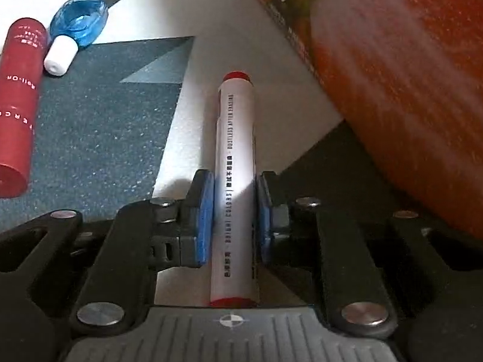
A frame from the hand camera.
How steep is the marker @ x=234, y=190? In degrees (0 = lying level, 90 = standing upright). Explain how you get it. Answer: Ends: upper x=235, y=71; lower x=233, y=307
Axis, lower to upper (right, down, forward): x=-0.01, y=-0.74, z=0.68
Up: x=0.04, y=-0.57, z=-0.82
Result: 8 deg
